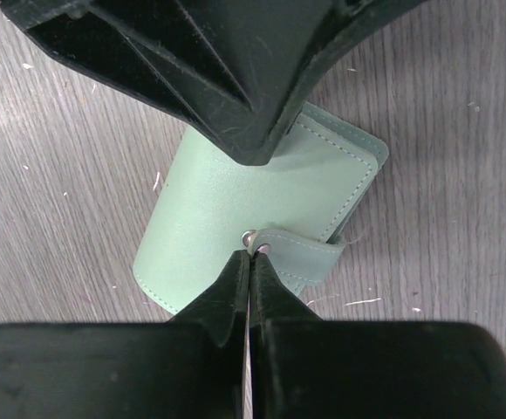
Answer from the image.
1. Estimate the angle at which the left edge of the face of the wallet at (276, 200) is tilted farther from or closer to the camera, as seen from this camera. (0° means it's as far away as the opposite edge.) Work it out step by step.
Normal (right, down, forward): (-0.12, 0.30, -0.95)
Result: 4 degrees farther.
